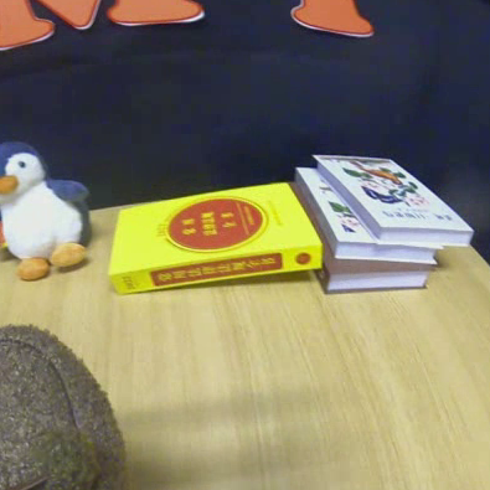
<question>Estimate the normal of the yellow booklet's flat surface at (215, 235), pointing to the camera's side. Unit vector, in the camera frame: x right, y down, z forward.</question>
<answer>[-0.12, -0.79, -0.60]</answer>
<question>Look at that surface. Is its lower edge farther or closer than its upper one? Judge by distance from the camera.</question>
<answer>closer</answer>
